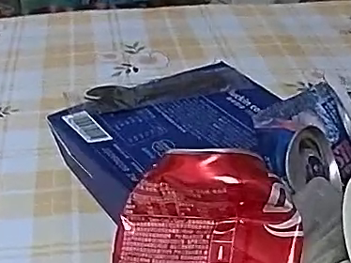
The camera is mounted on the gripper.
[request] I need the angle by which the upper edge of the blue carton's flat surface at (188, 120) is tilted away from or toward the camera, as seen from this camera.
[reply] Away by 56 degrees.
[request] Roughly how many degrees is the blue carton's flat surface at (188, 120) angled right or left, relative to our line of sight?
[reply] Right by 2 degrees.
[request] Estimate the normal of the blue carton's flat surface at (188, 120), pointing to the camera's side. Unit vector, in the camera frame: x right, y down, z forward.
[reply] [0.01, -0.81, -0.58]
